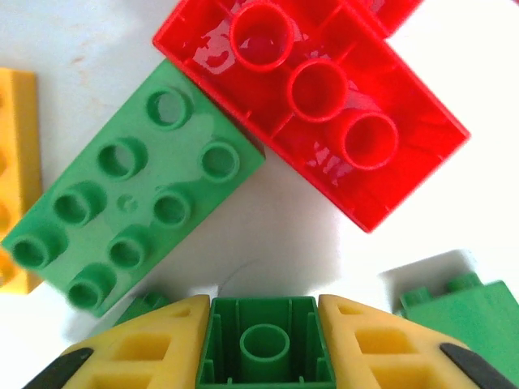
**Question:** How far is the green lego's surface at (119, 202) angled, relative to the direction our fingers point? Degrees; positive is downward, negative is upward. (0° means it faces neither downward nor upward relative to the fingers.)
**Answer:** -8

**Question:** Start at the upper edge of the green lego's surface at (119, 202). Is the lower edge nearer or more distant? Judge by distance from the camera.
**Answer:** More distant.

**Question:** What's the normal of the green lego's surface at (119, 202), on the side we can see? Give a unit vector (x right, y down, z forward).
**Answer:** (0.02, 0.31, -0.95)

